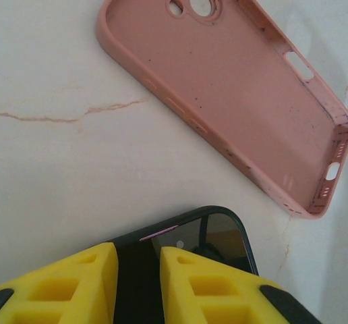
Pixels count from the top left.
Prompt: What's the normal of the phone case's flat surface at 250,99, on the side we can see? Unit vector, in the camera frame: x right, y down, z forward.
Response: x=0.51, y=-0.10, z=-0.86

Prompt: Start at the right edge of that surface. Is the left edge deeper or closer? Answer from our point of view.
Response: Closer.

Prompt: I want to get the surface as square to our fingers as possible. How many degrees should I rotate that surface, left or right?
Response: Turn it 26 degrees left.

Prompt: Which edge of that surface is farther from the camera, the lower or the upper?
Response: The upper edge.

